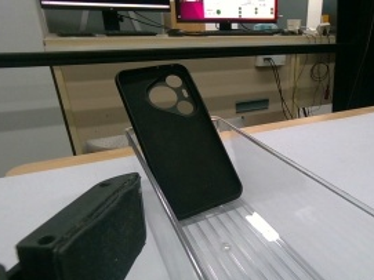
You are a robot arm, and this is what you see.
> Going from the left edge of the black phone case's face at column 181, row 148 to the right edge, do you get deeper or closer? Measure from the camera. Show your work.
Normal (right, down, forward): x=0.16, y=-0.45, z=-0.88
Result: Deeper
